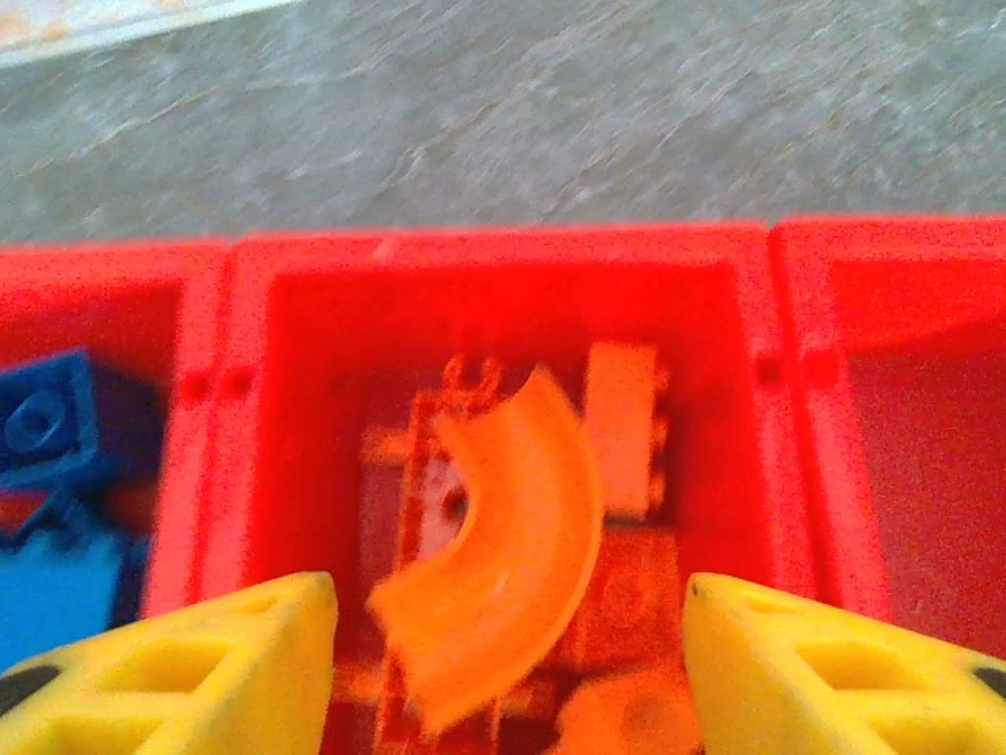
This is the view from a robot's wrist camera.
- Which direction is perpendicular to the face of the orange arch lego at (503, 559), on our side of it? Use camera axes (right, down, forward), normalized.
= x=-0.08, y=-0.43, z=-0.90
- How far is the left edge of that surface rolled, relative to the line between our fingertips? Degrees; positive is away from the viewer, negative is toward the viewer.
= 4
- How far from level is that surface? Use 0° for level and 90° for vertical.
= 10 deg
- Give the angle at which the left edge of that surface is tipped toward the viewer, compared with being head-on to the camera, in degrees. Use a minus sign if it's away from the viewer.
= -5
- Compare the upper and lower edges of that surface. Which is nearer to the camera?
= the lower edge
